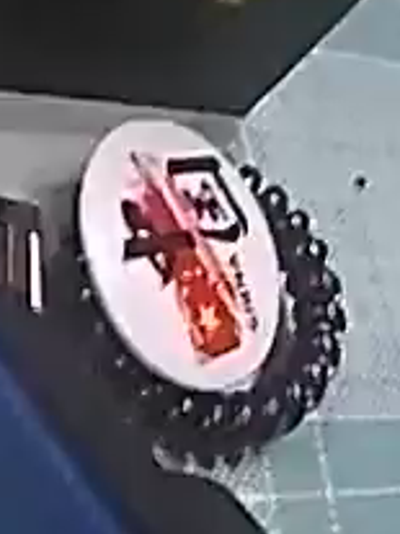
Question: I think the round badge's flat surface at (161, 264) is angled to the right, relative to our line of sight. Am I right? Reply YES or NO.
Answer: YES

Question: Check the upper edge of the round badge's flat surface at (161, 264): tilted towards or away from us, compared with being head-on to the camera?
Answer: away

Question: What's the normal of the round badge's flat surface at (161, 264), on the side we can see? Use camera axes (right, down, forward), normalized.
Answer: (0.69, -0.36, -0.62)

